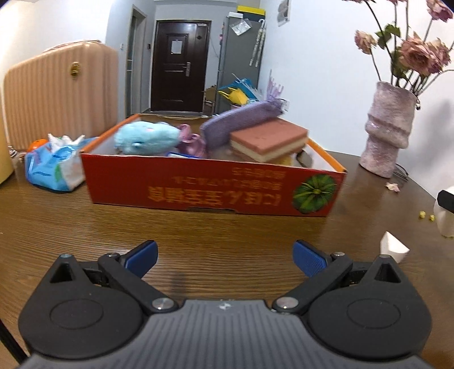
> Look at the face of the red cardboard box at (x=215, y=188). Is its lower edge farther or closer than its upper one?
farther
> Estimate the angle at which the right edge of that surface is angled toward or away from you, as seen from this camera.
away by 1 degree
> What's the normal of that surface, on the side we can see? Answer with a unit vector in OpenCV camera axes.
[0.05, 0.54, -0.84]
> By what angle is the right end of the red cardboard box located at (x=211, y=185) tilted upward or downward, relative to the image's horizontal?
down by 2 degrees
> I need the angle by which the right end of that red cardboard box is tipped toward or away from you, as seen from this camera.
away by 5 degrees
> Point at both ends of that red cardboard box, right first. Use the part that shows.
(x=345, y=191) and (x=78, y=180)
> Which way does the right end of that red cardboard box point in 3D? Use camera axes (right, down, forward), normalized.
[0.99, 0.04, 0.12]
